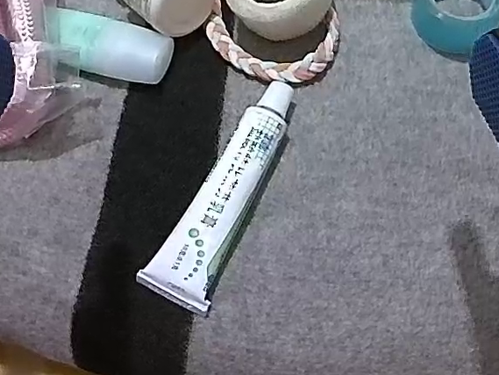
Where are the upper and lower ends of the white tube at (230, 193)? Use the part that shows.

(286, 80) and (170, 302)

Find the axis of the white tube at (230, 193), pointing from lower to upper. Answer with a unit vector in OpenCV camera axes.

(0.42, -0.89, 0.20)

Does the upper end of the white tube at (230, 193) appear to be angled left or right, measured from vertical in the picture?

right

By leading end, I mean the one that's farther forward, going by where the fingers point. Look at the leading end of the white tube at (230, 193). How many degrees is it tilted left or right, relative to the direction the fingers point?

29° right

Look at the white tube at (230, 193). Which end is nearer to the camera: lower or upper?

lower

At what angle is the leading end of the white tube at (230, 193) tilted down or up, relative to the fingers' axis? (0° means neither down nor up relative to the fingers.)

31° up

